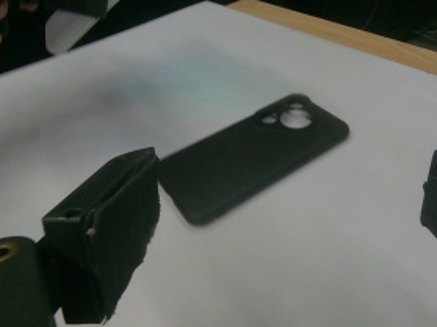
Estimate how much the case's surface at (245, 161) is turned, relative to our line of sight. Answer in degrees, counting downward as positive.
-45
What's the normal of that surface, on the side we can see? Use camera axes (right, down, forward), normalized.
x=-0.14, y=-0.70, z=-0.70
